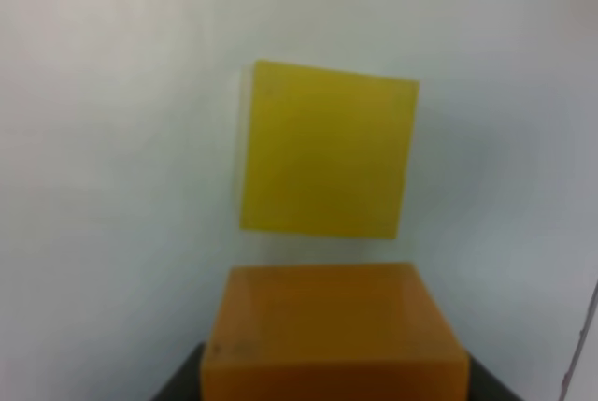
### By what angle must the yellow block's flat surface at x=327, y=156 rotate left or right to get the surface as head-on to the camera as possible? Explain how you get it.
Normal (right, down, forward): [0.18, 0.22, -0.96]
Result: turn it 13 deg left

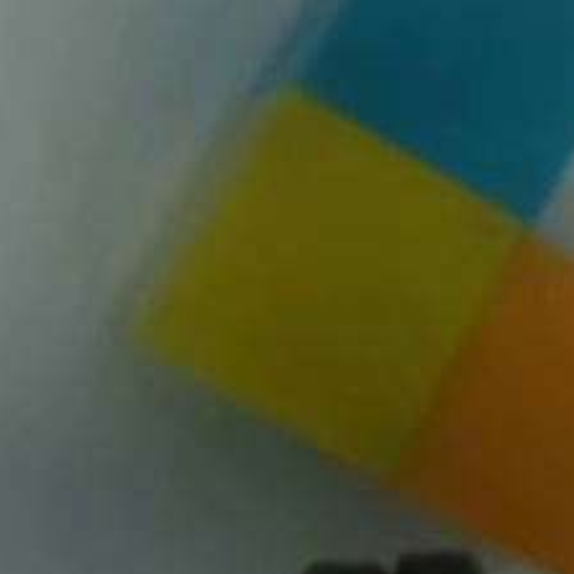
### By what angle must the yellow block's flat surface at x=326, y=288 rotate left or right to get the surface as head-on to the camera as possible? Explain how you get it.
Normal (right, down, forward): [0.26, 0.03, -0.97]
Result: turn it 16 deg left

